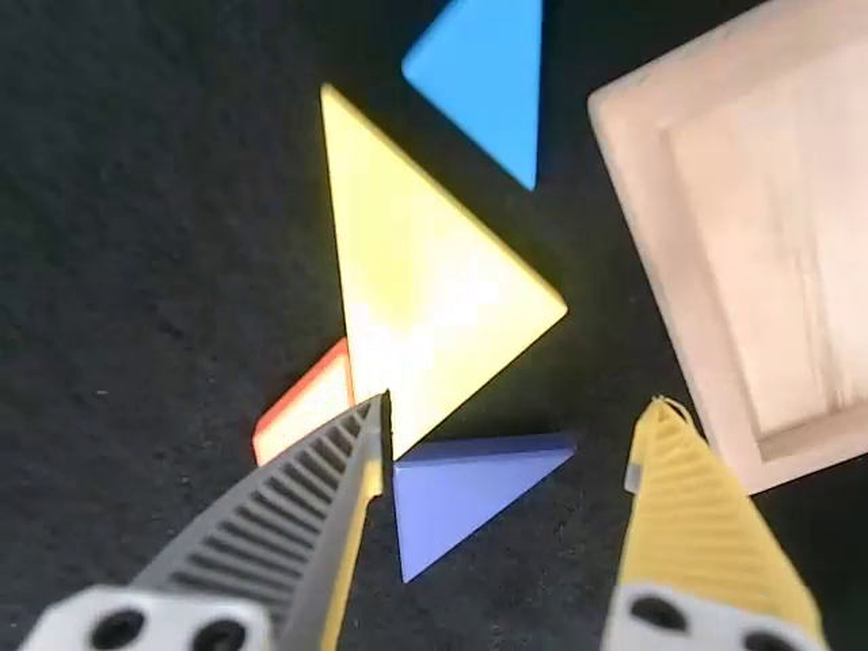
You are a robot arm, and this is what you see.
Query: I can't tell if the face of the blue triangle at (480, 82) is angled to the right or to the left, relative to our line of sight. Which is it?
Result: Right.
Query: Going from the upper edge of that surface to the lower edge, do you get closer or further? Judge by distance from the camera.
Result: Further.
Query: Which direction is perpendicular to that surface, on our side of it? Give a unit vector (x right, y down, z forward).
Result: (0.11, 0.50, -0.86)
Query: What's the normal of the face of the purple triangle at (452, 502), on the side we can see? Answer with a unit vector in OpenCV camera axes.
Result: (0.09, 0.53, -0.84)
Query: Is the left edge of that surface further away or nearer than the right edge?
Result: Nearer.
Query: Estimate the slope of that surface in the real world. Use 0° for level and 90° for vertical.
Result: 1°.
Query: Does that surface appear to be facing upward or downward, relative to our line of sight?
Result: Down.
